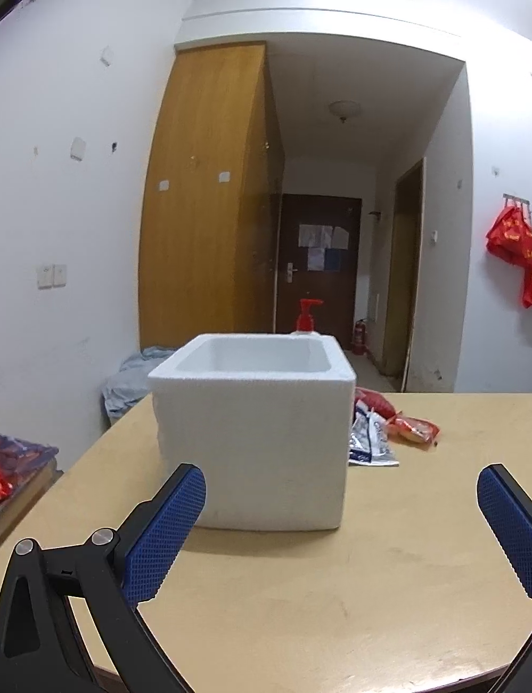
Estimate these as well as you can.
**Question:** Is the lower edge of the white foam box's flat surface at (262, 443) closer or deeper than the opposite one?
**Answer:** deeper

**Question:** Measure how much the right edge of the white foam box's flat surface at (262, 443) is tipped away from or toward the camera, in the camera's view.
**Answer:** 5 degrees toward

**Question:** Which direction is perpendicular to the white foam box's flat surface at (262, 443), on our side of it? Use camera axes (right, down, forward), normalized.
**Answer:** (-0.08, 0.22, -0.97)

